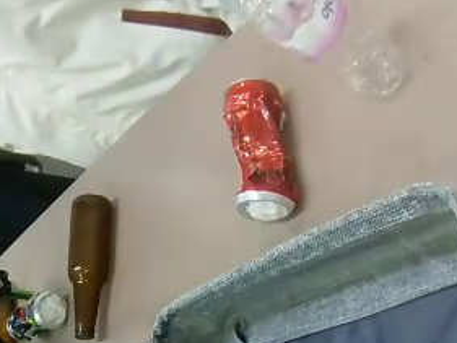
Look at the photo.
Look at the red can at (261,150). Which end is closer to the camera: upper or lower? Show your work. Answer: Ends: upper (247,79); lower (273,221)
Axis, lower to upper (right, down, forward): x=-0.11, y=-0.85, z=0.51
Result: lower
